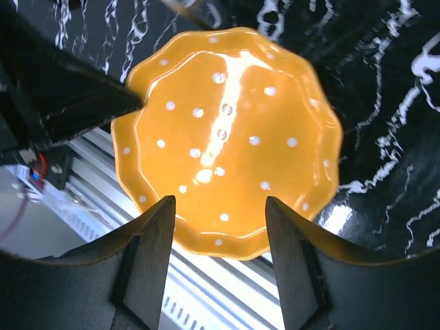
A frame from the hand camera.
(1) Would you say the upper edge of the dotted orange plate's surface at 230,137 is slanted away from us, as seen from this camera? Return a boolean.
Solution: False
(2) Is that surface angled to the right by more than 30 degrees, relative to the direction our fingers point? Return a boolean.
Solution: False
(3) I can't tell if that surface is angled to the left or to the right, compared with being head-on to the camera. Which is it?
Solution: Left.
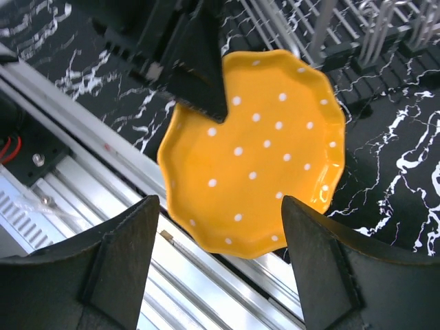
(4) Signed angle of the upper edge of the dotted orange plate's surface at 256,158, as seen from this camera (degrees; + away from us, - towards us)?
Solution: -10
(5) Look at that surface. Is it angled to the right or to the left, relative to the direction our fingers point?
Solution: Right.
